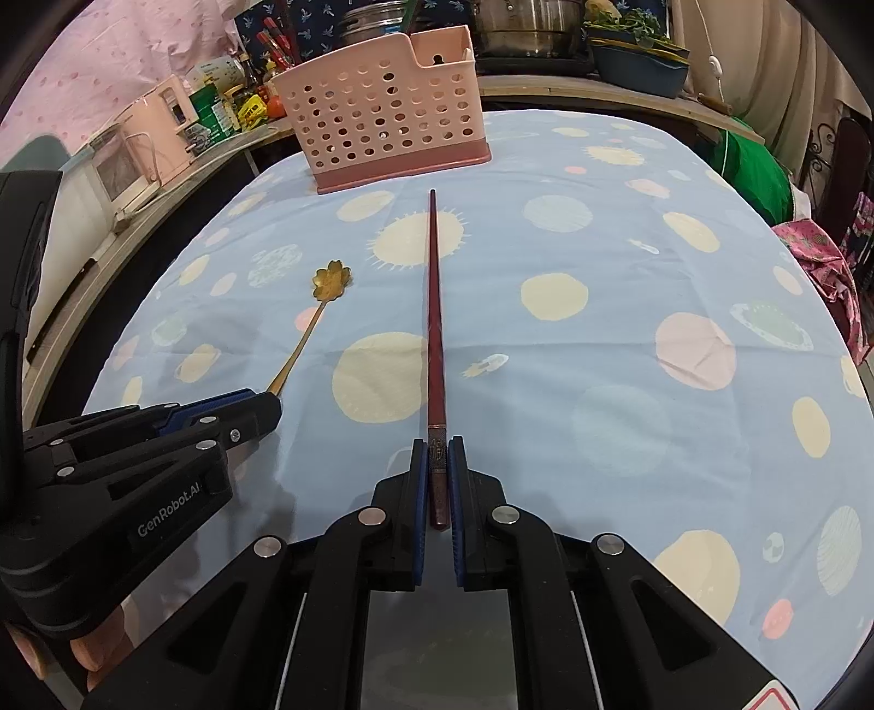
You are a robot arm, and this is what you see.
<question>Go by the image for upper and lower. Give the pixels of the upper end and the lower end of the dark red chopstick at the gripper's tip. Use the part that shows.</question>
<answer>(432,189) and (439,531)</answer>
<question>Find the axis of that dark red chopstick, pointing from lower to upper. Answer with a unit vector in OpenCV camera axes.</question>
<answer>x=-0.02, y=-0.79, z=0.62</answer>
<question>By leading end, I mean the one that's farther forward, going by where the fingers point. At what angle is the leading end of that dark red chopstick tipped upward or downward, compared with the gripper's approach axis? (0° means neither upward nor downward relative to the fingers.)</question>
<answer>up by 39°</answer>
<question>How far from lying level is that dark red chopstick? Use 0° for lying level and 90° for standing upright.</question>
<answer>1°</answer>
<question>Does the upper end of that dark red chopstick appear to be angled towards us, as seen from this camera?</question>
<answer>nope</answer>
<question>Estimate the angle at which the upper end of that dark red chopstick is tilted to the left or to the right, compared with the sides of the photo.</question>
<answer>left by 1°</answer>
